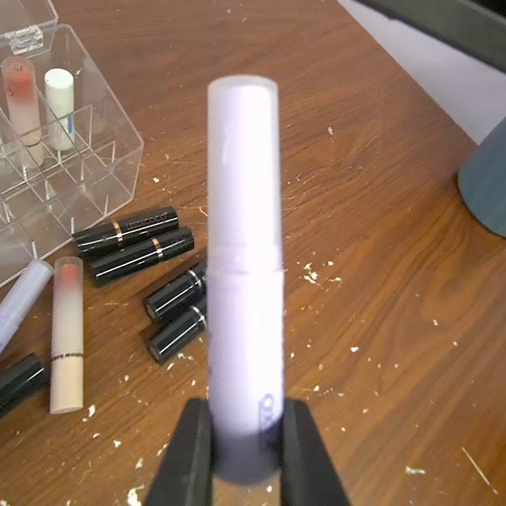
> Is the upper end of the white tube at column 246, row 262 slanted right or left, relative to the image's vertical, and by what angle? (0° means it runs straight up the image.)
Left by 1 degree
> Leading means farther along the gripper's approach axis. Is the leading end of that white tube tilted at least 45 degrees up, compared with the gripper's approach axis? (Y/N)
Y
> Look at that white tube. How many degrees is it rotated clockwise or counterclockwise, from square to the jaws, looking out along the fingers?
0 degrees
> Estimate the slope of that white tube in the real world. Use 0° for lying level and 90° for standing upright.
29 degrees
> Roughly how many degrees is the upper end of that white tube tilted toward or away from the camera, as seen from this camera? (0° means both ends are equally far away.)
Toward the camera by 9 degrees
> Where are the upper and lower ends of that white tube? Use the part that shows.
column 244, row 75 and column 248, row 484
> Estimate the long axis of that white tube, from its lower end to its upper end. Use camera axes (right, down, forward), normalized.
x=-0.01, y=-0.99, z=-0.10
